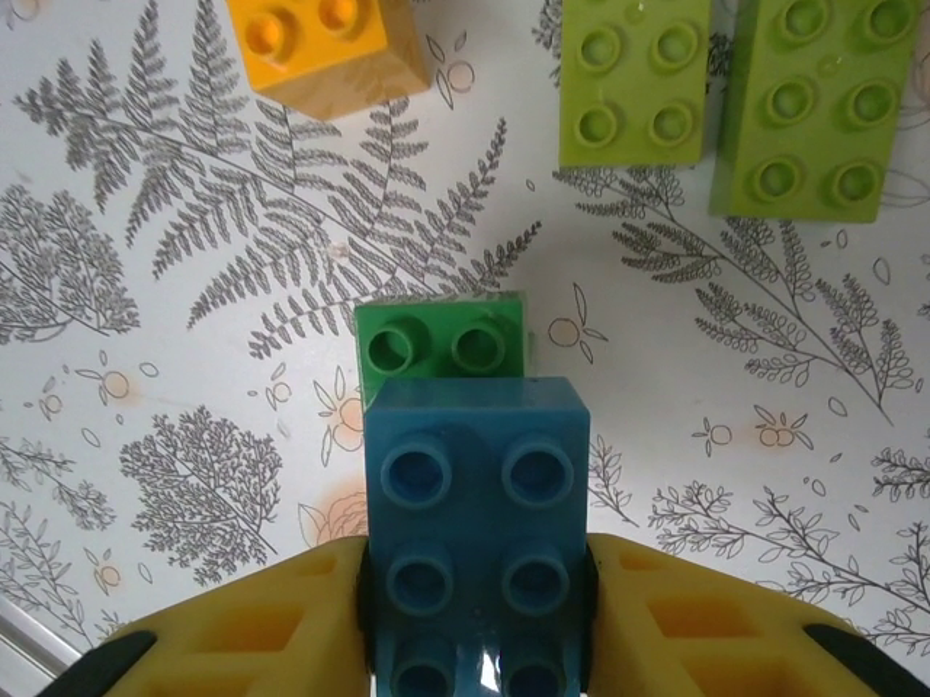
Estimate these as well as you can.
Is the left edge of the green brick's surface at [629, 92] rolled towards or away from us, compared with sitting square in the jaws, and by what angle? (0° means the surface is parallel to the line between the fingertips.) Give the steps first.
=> Normal (right, down, forward): x=-0.15, y=0.21, z=-0.97
Line between the fingertips: x=1.00, y=-0.02, z=-0.01
Result: 9 degrees away
